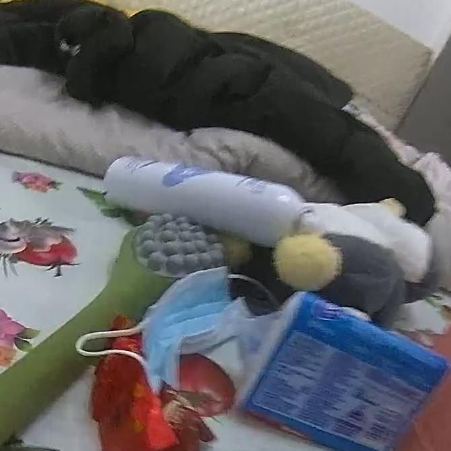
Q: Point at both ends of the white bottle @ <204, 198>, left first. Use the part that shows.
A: <105, 177> and <302, 224>
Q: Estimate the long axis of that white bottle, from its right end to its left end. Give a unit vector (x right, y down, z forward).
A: (-0.86, -0.24, 0.46)
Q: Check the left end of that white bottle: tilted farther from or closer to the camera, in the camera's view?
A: Farther from the camera
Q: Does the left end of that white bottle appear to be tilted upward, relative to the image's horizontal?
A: Yep
